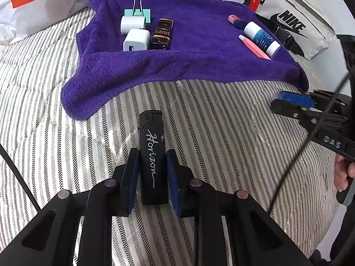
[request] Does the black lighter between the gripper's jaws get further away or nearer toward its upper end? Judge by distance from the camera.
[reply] Further away
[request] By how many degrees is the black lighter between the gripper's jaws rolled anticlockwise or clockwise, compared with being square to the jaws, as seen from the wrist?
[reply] Anticlockwise by 4°
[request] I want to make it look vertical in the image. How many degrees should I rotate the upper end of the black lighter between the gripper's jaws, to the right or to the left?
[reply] Turn it to the right by 3°
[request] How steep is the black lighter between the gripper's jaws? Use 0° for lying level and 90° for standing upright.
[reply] 4°
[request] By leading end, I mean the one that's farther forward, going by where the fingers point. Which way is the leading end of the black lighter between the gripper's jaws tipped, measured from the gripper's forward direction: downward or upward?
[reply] Upward
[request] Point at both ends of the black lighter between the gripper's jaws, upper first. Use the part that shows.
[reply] x=150, y=110 and x=155, y=204
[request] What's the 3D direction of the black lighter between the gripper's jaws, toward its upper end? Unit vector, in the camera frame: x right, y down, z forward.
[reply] (-0.10, -0.96, 0.27)
